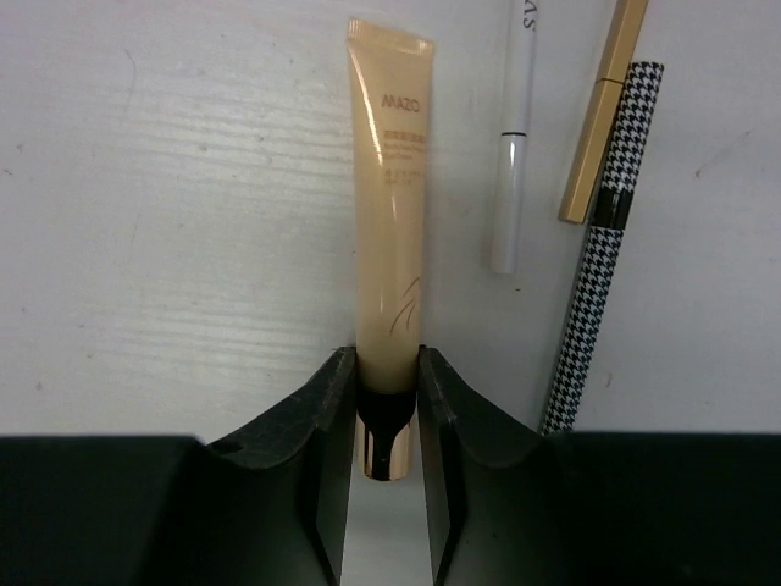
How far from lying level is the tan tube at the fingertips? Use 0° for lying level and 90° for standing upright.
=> 3°
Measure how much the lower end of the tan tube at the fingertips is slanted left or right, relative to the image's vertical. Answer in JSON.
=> {"direction": "left", "degrees": 1}
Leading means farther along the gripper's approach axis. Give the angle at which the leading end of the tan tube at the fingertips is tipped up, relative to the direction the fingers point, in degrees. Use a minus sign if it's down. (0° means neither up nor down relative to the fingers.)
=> 48
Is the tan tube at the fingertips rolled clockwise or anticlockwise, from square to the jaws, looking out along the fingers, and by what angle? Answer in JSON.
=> {"direction": "clockwise", "degrees": 2}
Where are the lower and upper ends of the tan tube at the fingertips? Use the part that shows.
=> x=387, y=393 and x=391, y=18
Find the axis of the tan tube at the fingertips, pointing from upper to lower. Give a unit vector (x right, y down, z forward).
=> (-0.01, 0.99, 0.12)
